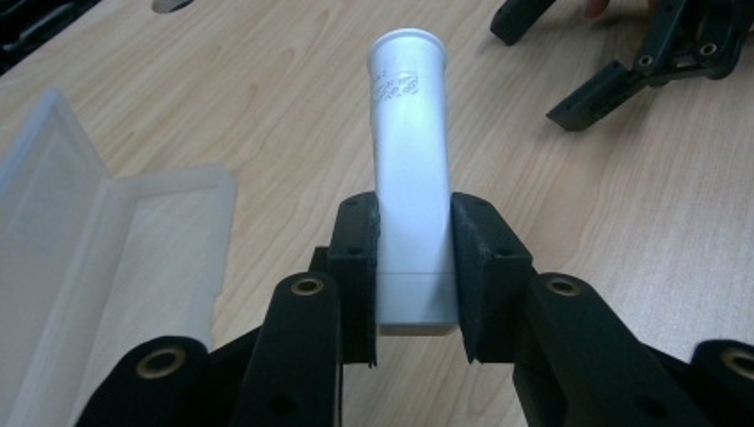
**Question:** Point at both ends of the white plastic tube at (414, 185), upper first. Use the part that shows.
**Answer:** (406, 29) and (420, 333)

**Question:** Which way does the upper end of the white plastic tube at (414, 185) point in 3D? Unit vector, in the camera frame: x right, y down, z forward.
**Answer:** (-0.01, -0.94, 0.33)

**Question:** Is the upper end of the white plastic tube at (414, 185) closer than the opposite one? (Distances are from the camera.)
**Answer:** Nope

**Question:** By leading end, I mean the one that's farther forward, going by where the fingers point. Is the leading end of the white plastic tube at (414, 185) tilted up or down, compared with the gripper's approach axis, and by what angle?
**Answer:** Up by 53°

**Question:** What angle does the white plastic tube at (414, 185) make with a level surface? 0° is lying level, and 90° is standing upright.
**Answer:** 11°

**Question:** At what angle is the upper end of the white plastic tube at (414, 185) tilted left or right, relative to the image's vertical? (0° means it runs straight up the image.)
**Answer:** Left by 3°

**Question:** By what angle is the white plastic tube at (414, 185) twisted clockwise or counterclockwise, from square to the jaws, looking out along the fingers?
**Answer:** Counterclockwise by 1°

